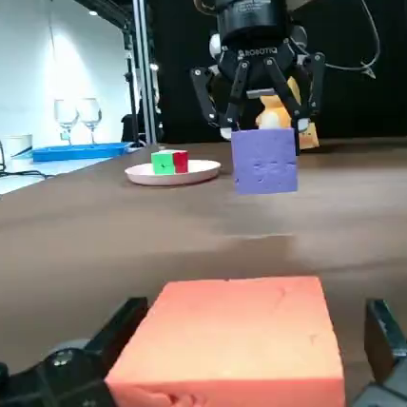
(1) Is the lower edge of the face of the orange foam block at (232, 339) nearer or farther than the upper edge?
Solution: Nearer.
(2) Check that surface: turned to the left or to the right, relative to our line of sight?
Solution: Left.
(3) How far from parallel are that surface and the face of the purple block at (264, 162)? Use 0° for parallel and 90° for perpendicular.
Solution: 89 degrees.
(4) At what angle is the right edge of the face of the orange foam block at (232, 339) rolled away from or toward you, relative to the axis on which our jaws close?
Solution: Toward by 3 degrees.
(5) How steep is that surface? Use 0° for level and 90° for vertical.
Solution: 1 degree.
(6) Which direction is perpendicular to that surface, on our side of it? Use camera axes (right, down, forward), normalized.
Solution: [-0.10, -0.96, -0.25]
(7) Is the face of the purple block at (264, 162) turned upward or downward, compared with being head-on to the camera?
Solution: Down.
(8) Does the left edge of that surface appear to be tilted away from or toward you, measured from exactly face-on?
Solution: Away.
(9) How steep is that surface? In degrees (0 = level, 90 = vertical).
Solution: 90 degrees.
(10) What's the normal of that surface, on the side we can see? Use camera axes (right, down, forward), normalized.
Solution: [-0.34, 0.26, -0.90]
